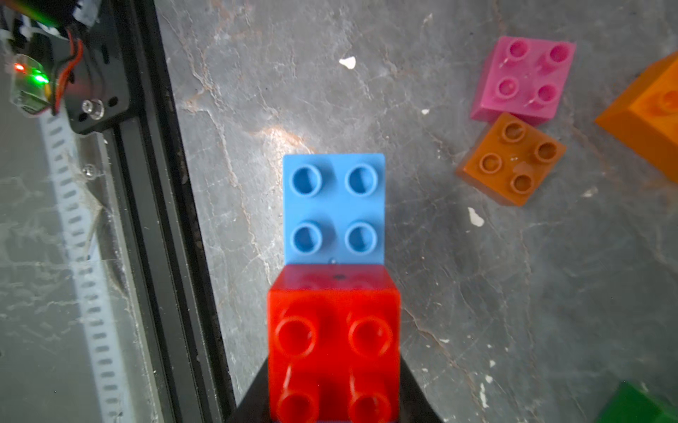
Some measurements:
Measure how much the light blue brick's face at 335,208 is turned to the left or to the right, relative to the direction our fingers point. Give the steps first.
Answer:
Normal (right, down, forward): [0.03, 0.06, -1.00]
Fingers: [-0.02, -0.45, 0.89]
Result: 1 deg right
